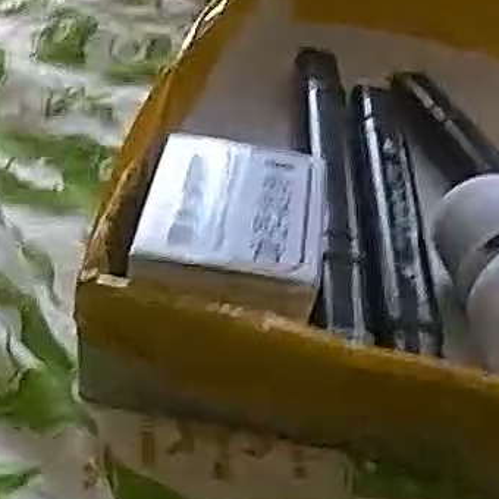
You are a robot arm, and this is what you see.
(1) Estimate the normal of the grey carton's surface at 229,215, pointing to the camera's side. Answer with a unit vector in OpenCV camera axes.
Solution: (0.16, -0.77, -0.62)
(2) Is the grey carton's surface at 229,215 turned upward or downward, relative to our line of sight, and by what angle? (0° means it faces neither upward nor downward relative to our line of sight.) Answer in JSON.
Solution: {"direction": "up", "degrees": 54}
